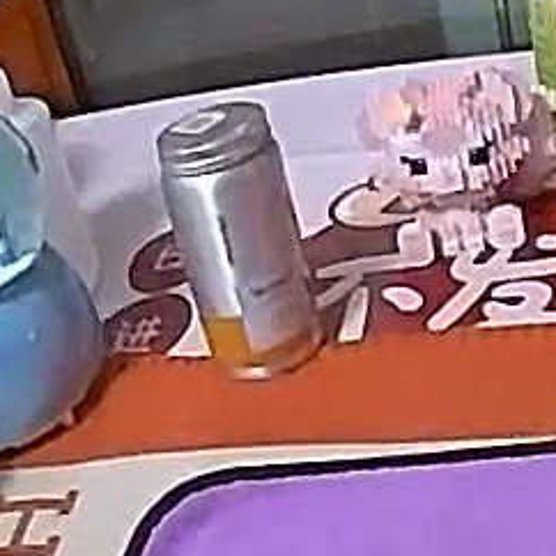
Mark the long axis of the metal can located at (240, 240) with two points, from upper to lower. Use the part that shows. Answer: (205, 106) and (278, 373)
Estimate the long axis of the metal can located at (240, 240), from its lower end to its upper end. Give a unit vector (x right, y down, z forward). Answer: [-0.26, -0.89, -0.38]
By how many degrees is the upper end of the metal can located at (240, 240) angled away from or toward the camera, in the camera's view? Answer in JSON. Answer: {"direction": "toward", "degrees": 20}
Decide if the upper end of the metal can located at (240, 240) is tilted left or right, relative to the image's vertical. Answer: Left.
